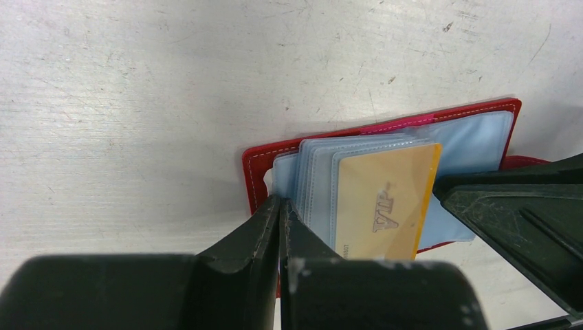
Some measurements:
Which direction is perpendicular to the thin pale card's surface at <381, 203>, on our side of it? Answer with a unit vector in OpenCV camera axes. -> x=0.31, y=0.42, z=-0.85
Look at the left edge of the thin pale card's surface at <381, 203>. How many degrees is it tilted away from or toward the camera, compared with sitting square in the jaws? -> toward by 18°
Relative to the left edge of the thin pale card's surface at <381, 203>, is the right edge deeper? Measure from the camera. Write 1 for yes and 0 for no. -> 1
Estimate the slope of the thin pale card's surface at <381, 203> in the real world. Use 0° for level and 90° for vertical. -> 3°
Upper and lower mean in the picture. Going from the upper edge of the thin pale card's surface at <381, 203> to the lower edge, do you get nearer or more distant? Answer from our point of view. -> more distant
